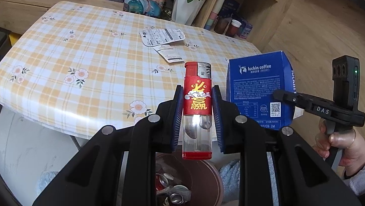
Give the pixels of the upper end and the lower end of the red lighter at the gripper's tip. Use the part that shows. <198, 61> and <196, 159>
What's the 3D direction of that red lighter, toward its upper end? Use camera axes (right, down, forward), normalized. (0.06, -0.96, 0.26)
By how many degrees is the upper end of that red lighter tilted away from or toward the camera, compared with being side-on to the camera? 14 degrees away from the camera.
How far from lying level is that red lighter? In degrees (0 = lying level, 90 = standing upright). 23 degrees.
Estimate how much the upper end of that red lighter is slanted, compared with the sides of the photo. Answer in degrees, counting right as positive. 1
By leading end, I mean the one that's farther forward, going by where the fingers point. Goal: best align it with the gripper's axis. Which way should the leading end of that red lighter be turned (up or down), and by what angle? Turn it 40 degrees down.
